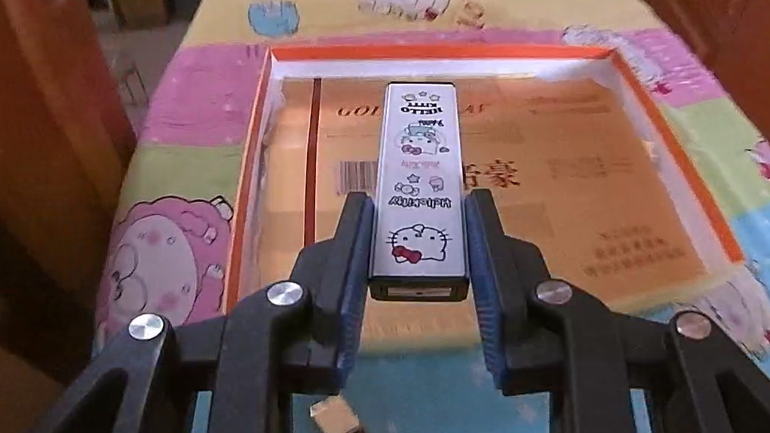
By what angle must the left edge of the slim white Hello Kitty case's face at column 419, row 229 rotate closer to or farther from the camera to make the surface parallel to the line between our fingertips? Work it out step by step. Normal (right, down, forward): [0.00, -0.51, -0.86]
Line between the fingertips: [1.00, 0.01, -0.06]
Result: Turn it 2 degrees farther from the camera
